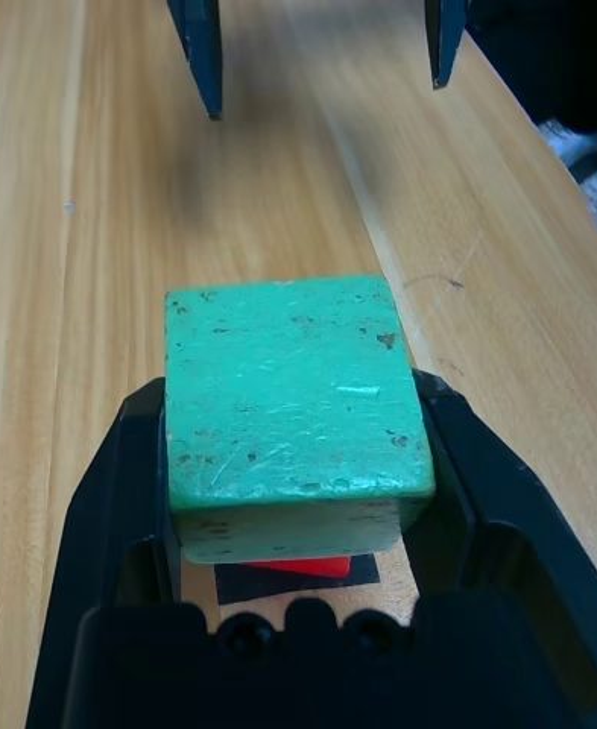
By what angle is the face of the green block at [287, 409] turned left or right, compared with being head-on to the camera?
Right by 2 degrees.
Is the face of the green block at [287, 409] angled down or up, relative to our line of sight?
Up.
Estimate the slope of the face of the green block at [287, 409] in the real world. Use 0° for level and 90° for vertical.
5 degrees.
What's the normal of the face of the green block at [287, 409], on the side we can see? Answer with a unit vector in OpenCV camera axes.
(0.04, -0.53, -0.85)
